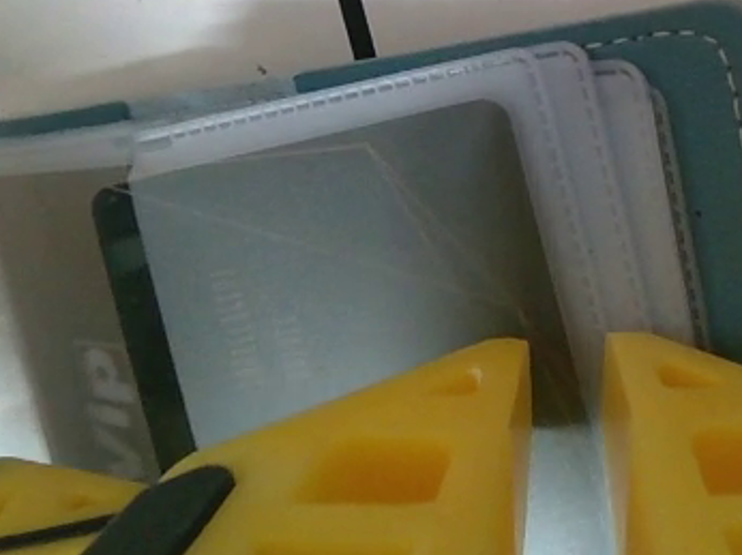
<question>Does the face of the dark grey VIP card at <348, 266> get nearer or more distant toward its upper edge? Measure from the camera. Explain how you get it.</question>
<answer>Normal (right, down, forward): (-0.53, 0.39, -0.75)
Result: nearer</answer>
